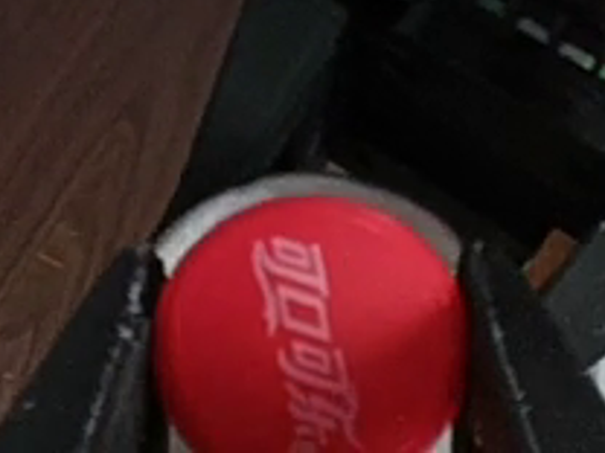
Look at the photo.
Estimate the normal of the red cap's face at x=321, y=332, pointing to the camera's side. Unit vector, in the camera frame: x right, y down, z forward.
x=0.02, y=0.10, z=-1.00
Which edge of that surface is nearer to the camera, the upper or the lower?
upper
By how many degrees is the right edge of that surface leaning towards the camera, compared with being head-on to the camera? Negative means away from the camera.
-2
